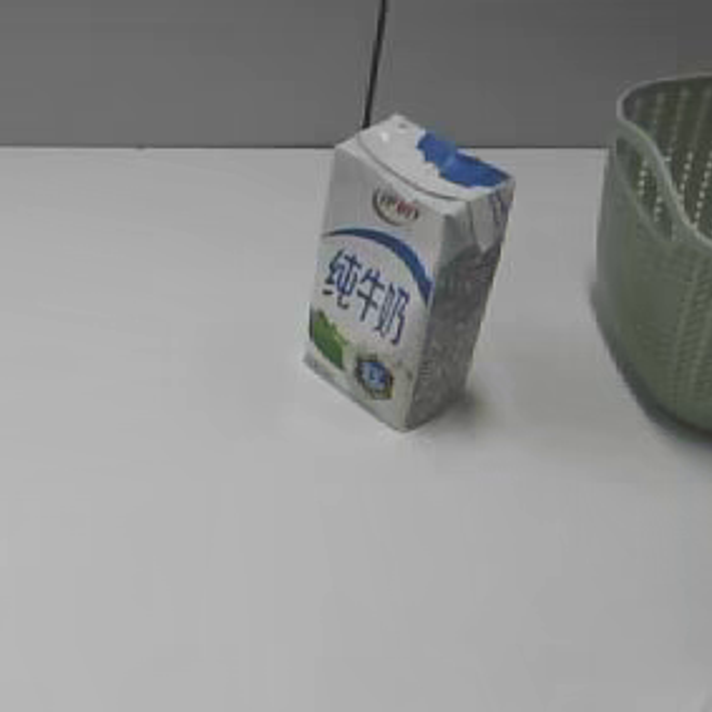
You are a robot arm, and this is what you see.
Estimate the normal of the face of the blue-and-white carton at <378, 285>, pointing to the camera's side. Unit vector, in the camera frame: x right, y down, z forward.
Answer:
[-0.73, 0.28, -0.62]
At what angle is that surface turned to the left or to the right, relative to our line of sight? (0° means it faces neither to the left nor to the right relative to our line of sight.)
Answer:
Left by 48°.
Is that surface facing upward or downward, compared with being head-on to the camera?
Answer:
Down.
